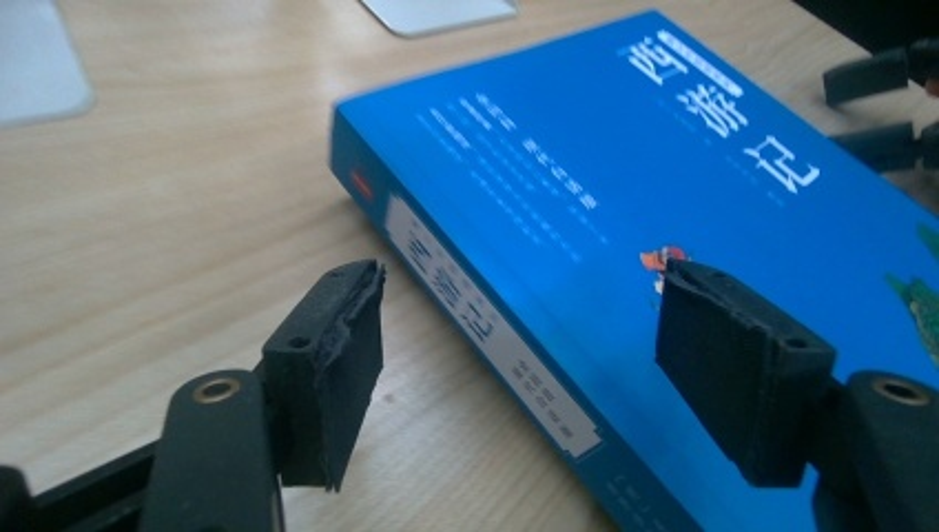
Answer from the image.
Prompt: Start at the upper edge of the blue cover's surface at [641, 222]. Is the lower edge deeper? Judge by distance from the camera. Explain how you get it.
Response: Normal (right, down, forward): x=0.22, y=-0.54, z=-0.81
Result: no

